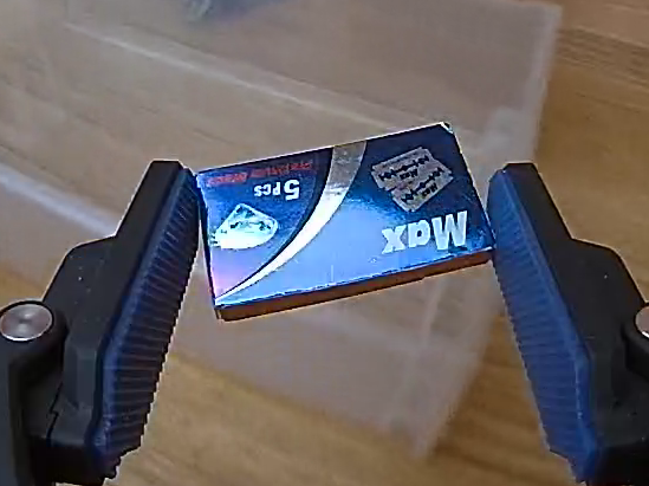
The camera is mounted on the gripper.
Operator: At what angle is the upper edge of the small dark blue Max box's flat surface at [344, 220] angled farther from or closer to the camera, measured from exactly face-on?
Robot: Farther from the camera by 28 degrees
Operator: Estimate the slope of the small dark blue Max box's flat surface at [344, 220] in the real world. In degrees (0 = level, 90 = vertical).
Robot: 10 degrees
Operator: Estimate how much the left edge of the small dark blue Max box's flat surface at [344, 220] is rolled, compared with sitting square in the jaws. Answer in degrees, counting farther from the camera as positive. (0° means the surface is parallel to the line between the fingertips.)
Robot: 1
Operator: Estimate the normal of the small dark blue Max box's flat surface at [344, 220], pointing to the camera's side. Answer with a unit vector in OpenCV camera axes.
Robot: (-0.03, -0.44, -0.90)
